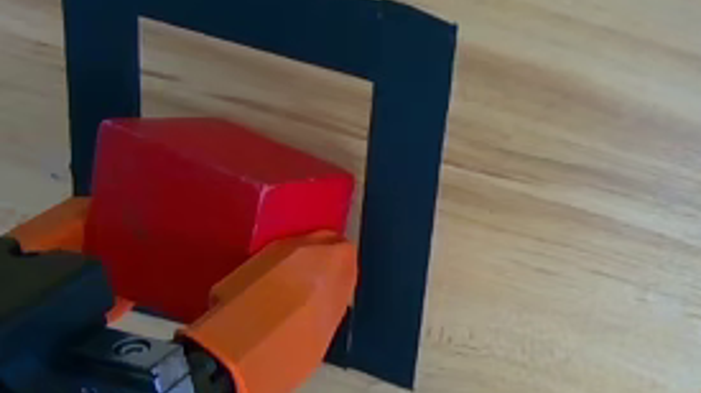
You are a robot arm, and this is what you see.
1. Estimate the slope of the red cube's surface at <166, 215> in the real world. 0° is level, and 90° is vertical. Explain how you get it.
Normal (right, down, forward): [-0.50, 0.17, -0.85]
Up: [-0.47, 0.20, -0.86]
Result: 3 deg
